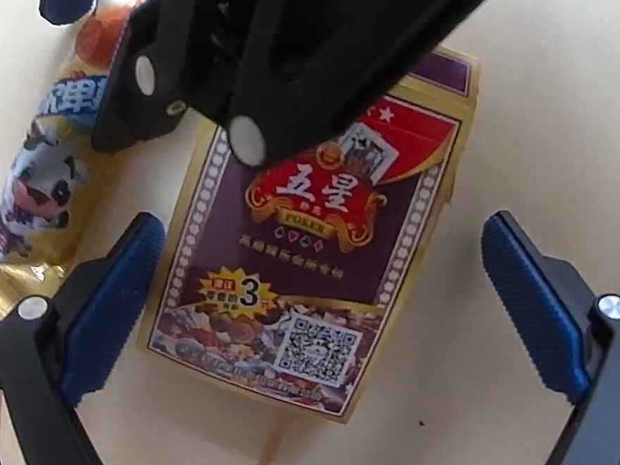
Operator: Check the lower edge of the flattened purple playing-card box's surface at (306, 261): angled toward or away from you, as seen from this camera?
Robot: Away.
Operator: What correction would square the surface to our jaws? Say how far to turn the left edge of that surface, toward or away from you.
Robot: Turn it toward me by 1 deg.
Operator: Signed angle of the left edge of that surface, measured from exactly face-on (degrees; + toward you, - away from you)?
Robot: -3
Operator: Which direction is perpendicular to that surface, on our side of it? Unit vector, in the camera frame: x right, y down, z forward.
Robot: [-0.04, 0.22, -0.97]
